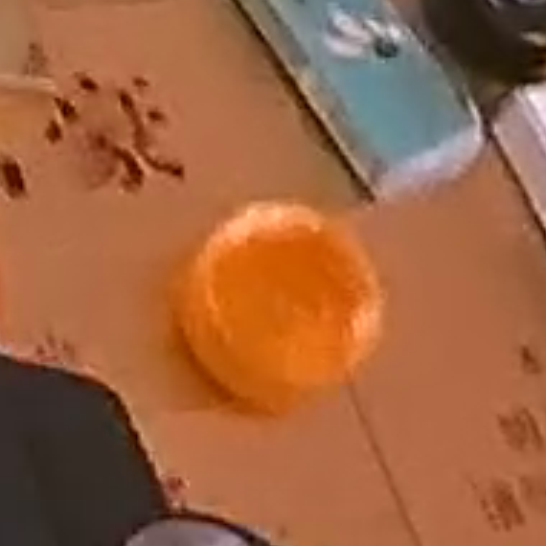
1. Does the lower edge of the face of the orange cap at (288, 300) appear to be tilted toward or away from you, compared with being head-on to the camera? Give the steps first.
Normal (right, down, forward): [0.43, -0.41, -0.80]
Result: toward
